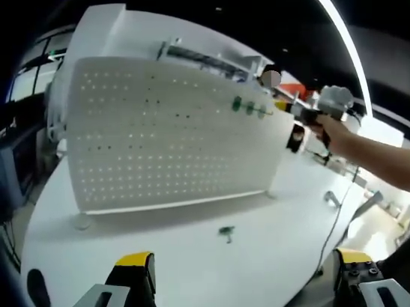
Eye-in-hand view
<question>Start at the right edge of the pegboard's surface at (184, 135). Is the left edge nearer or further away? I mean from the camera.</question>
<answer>Nearer.</answer>
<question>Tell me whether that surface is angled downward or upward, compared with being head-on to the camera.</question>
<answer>Downward.</answer>
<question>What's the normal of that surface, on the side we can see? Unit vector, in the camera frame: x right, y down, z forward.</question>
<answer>[0.42, 0.36, -0.83]</answer>
